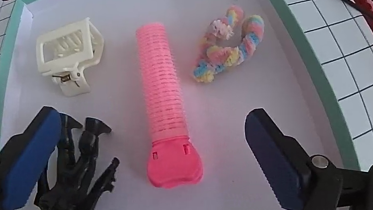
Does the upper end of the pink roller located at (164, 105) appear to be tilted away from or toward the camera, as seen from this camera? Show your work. Ends: upper (149, 23); lower (178, 186)
Axis, lower to upper (right, down, forward): x=-0.20, y=-0.90, z=0.39
Result: Away
